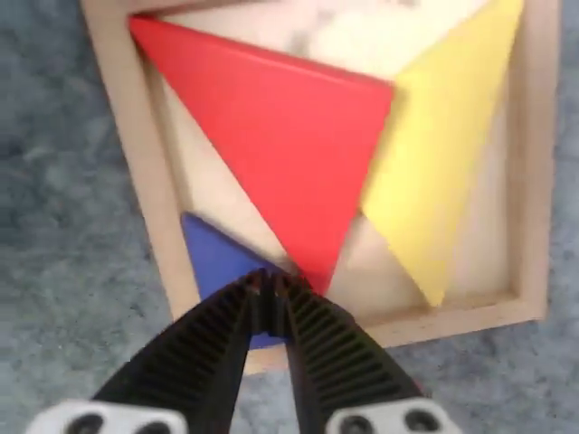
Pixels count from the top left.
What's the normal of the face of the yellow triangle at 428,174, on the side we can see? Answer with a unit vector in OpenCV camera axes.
[-0.05, 0.31, -0.95]
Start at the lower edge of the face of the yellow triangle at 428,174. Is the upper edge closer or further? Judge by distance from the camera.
closer
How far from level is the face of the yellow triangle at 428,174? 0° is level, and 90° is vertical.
6 deg
